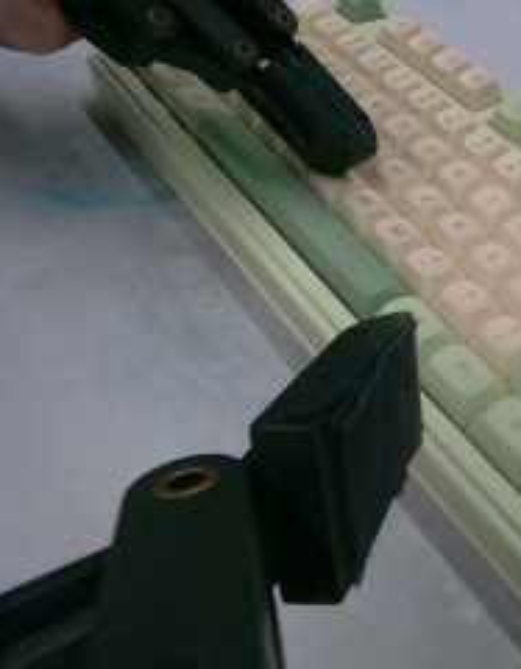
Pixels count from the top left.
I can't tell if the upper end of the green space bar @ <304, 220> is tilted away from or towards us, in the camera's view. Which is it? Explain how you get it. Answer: Ends: upper <208, 115>; lower <387, 310>
Axis, lower to upper (right, down, forward): (-0.43, -0.62, 0.66)
Result: Away
